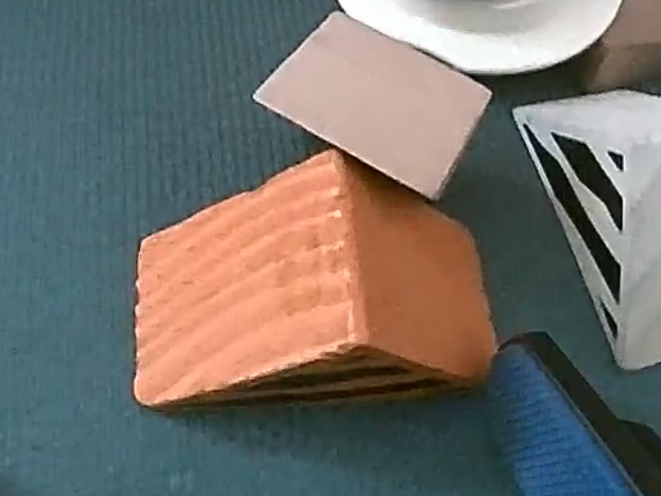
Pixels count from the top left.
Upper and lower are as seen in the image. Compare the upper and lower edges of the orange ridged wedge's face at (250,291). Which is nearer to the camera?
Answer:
the lower edge
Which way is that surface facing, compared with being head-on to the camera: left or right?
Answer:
left
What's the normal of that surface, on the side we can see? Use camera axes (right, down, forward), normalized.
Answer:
(-0.56, -0.36, -0.75)
